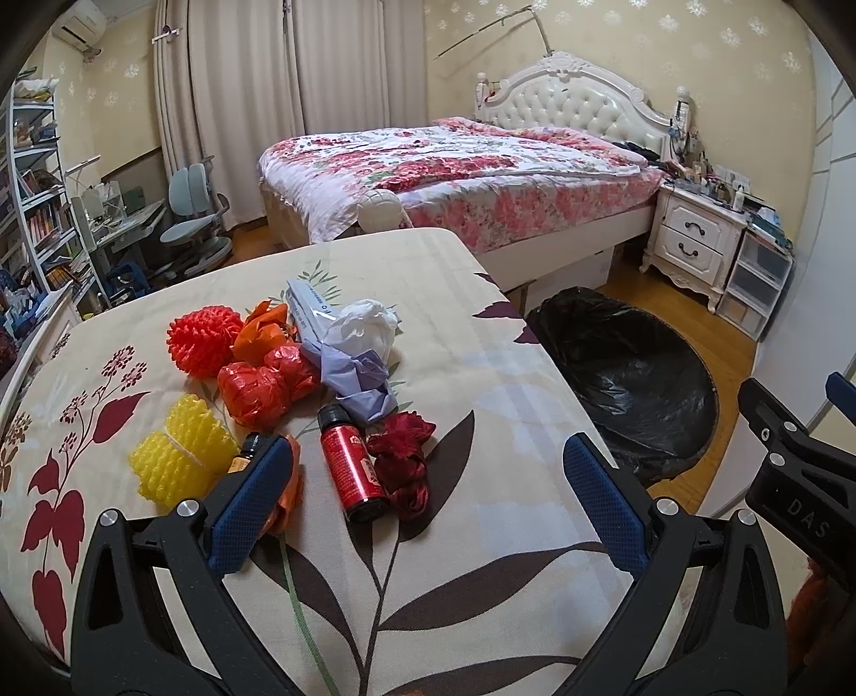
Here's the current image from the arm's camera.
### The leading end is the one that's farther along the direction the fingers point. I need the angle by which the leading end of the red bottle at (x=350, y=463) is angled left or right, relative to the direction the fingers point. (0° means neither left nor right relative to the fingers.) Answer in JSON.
{"direction": "left", "degrees": 26}

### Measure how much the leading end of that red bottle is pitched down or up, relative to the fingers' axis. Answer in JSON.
{"direction": "up", "degrees": 23}

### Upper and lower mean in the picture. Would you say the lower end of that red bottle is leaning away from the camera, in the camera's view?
no

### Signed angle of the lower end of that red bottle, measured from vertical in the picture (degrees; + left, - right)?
-20

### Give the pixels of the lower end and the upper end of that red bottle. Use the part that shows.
(x=372, y=521) and (x=330, y=404)

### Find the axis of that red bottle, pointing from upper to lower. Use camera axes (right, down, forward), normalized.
(0.42, 0.57, -0.71)

